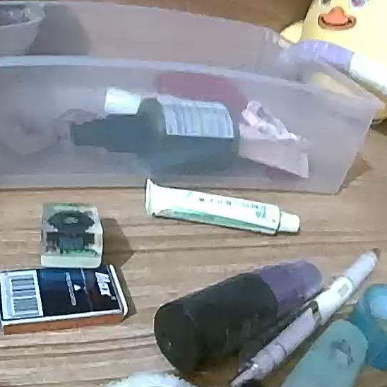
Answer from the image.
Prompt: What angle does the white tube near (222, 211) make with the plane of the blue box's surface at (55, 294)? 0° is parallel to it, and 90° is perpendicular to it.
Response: 3 deg

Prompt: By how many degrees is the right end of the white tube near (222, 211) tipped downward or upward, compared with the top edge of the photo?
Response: Down by 10 deg

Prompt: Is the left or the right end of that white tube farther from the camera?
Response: Right

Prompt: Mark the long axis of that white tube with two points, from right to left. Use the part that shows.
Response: (300, 226) and (144, 198)

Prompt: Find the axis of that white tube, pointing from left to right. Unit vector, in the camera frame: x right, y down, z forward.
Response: x=0.98, y=0.16, z=0.11

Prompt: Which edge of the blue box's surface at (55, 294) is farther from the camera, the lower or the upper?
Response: Upper

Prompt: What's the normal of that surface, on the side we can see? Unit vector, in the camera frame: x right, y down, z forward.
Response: x=0.25, y=-0.80, z=-0.55

